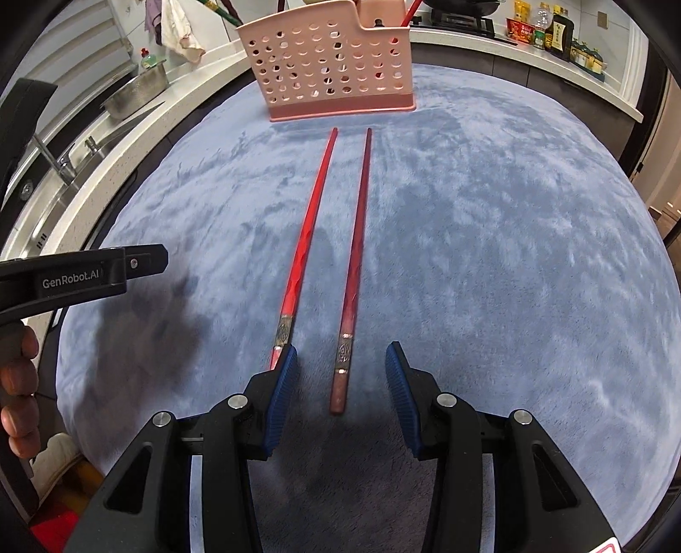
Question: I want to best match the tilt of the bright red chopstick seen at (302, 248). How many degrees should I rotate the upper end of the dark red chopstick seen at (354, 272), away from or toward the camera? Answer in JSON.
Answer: {"turn": "away", "degrees": 1}

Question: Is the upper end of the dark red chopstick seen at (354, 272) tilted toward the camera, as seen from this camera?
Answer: no

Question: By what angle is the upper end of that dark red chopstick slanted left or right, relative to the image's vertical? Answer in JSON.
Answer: {"direction": "right", "degrees": 7}

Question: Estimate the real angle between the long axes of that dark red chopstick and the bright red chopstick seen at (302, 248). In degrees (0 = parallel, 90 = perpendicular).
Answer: 1°

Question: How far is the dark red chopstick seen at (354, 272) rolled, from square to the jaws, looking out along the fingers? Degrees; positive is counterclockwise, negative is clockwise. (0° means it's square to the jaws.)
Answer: -10

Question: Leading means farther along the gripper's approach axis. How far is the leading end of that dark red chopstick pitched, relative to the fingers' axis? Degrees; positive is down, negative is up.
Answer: -48

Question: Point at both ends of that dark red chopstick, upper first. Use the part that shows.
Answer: (370, 128) and (335, 415)

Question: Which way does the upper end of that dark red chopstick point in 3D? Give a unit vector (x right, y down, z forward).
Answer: (0.13, -0.86, 0.49)

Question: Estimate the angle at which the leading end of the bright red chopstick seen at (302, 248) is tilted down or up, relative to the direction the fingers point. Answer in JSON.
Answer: {"direction": "up", "degrees": 47}

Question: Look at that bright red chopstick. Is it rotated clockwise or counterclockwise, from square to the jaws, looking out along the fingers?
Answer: clockwise

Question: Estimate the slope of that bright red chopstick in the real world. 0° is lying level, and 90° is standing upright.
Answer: 1°

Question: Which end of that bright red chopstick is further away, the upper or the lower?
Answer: upper

